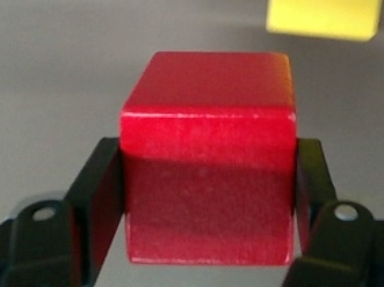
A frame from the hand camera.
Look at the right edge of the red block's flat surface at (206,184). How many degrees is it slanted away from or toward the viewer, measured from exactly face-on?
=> 5 degrees toward
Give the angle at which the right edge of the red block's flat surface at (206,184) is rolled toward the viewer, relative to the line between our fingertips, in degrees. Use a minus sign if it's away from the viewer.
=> 1
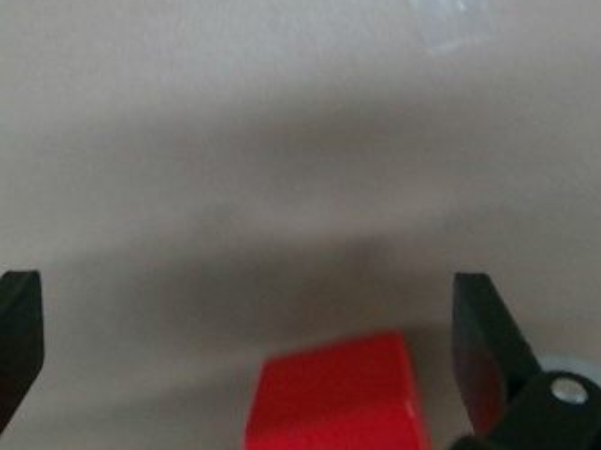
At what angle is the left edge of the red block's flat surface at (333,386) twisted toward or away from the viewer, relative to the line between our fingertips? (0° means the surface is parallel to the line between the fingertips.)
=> 13 degrees away
